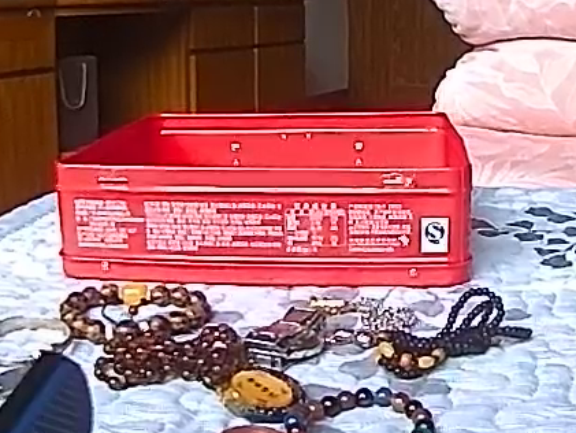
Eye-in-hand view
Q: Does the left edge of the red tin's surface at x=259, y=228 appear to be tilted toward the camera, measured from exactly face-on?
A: No.
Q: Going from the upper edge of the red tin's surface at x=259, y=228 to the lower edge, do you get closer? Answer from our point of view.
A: No.
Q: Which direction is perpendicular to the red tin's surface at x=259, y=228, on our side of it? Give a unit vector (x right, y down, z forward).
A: (-0.12, 0.25, -0.96)
